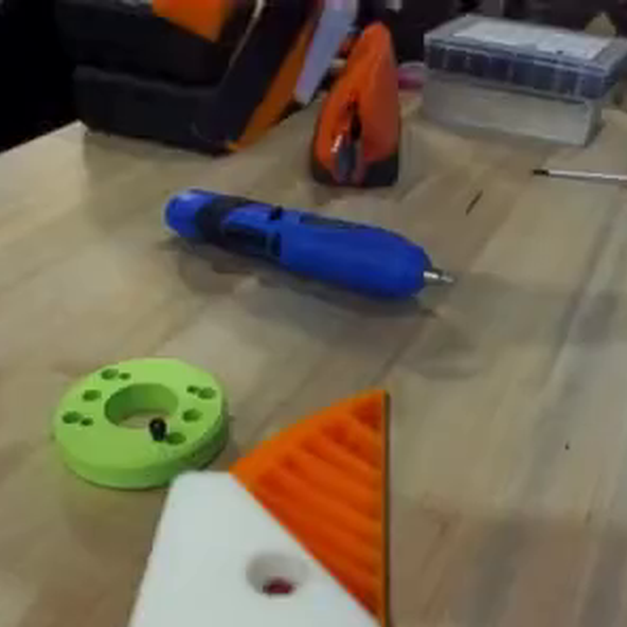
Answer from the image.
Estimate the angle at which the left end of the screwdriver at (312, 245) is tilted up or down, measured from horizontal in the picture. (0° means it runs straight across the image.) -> Up by 15°
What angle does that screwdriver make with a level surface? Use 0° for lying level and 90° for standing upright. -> 1°
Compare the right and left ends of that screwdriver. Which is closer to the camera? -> Right
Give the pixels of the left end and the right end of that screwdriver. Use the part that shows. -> (166, 207) and (452, 282)
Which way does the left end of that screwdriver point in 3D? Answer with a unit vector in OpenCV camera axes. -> [-0.87, -0.25, 0.43]
